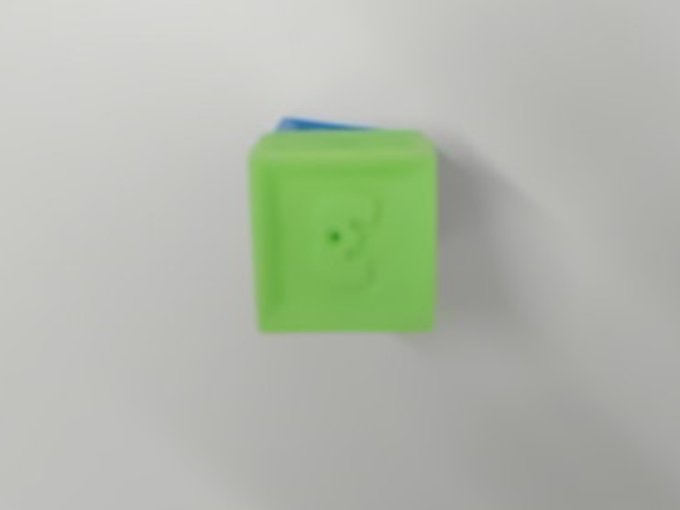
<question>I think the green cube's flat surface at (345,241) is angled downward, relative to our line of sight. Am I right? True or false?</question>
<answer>True</answer>
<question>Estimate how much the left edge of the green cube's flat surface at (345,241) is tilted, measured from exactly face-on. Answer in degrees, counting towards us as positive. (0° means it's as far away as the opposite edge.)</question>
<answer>4</answer>
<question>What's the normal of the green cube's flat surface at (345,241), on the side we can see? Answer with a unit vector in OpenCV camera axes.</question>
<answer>(0.07, 0.22, -0.97)</answer>
